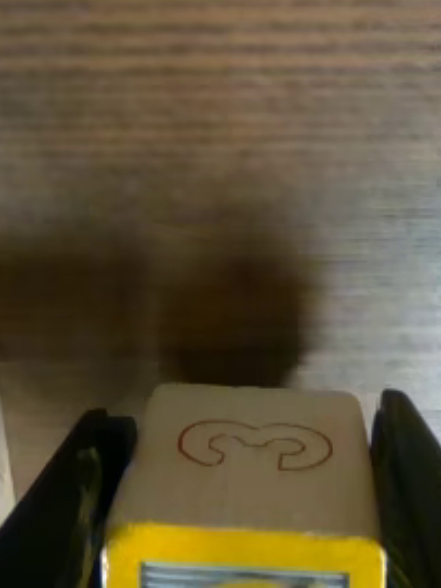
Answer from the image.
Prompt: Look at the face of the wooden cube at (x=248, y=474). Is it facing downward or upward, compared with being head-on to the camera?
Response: upward

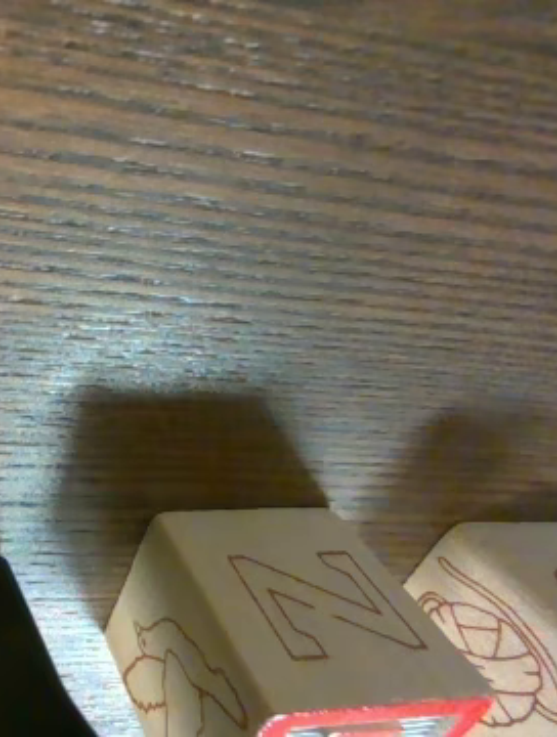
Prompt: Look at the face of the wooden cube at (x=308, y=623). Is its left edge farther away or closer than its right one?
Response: closer

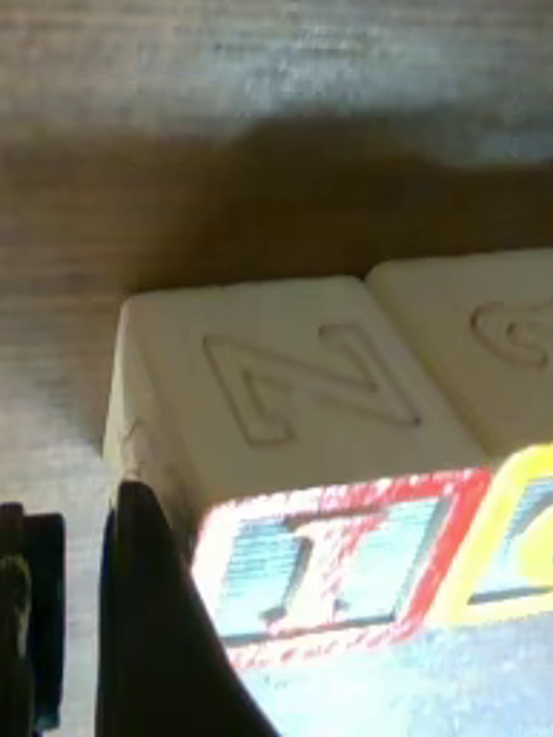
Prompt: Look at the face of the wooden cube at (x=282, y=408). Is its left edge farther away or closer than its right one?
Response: closer

